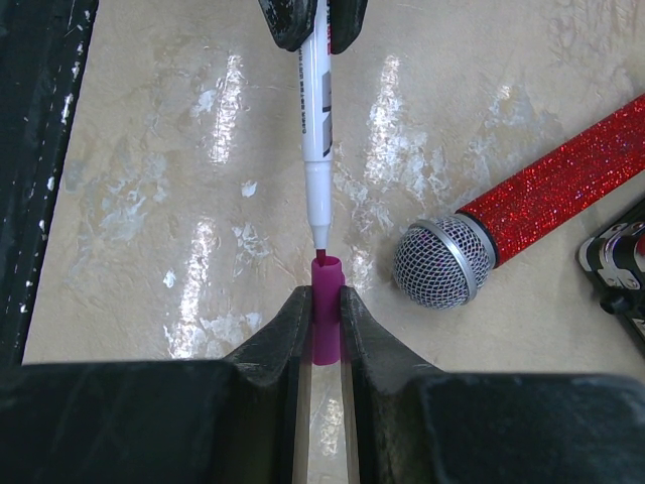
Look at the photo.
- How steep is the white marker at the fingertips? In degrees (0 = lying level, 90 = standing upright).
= 21 degrees
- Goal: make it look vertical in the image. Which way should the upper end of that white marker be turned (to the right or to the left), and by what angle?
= turn it 1 degree right
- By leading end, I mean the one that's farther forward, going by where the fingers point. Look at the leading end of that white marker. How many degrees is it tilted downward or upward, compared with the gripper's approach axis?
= 58 degrees up
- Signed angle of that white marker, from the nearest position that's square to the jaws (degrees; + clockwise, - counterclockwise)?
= -1
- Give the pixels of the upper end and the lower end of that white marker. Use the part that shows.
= (314, 0) and (320, 249)
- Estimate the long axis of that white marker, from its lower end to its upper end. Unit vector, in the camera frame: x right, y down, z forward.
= (-0.02, -0.95, -0.30)
